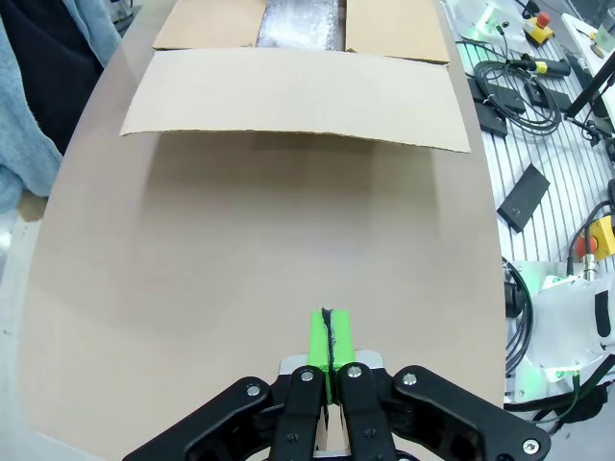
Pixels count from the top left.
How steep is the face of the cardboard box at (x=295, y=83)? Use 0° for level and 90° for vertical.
6°
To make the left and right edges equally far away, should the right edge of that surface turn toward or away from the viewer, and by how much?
turn it toward the viewer by 3°
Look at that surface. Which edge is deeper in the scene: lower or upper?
upper
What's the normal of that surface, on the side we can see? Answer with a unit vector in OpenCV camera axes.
[0.06, -0.45, -0.89]
